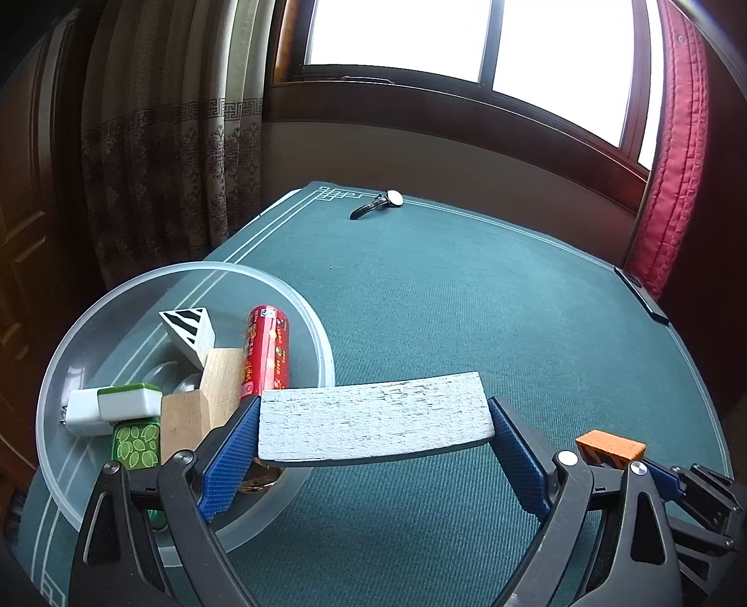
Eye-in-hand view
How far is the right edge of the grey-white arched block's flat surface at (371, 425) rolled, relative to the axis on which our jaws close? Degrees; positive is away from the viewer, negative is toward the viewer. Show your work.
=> Normal (right, down, forward): [-0.01, -0.72, -0.69]
Line between the fingertips: [1.00, 0.01, 0.01]
Result: -1
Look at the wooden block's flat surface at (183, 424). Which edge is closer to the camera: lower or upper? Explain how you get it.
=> Normal (right, down, forward): [0.11, -0.75, -0.65]
Result: The lower edge
